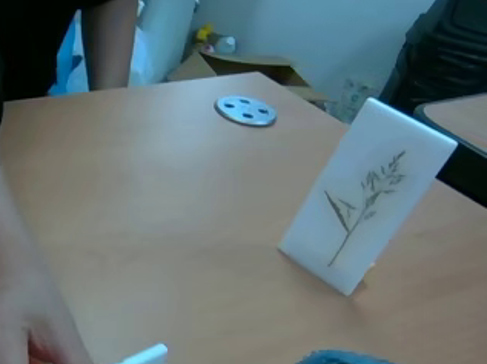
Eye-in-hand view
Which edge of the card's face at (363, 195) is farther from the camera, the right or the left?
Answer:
The left edge
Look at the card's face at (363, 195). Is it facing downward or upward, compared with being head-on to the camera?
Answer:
Downward
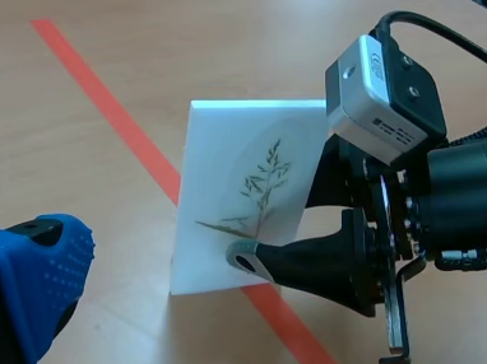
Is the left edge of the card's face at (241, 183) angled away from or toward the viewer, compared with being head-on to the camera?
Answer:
Toward the viewer
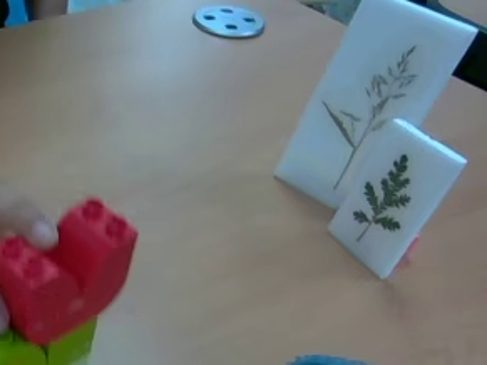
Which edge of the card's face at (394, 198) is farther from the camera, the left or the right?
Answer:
The left edge
